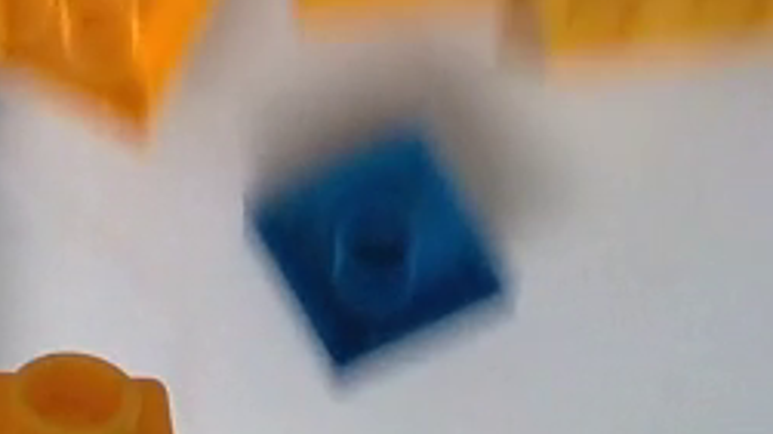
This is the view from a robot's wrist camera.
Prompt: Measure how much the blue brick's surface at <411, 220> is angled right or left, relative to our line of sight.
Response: Right by 2°.

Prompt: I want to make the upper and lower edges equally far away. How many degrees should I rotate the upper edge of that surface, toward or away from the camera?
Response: Turn it away from the camera by 11°.

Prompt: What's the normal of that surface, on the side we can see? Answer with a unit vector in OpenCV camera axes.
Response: [0.01, 0.19, -0.98]

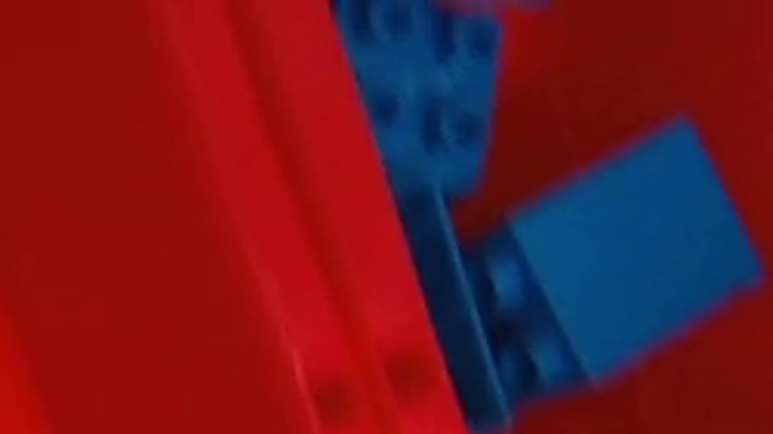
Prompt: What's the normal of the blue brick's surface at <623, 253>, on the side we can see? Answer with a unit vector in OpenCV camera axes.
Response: [0.50, -0.33, -0.80]

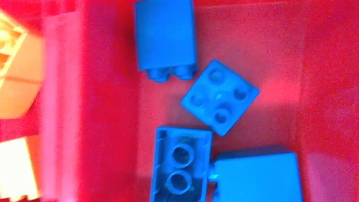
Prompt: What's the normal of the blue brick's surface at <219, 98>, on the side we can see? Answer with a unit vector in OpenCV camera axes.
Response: [-0.16, -0.09, -0.98]

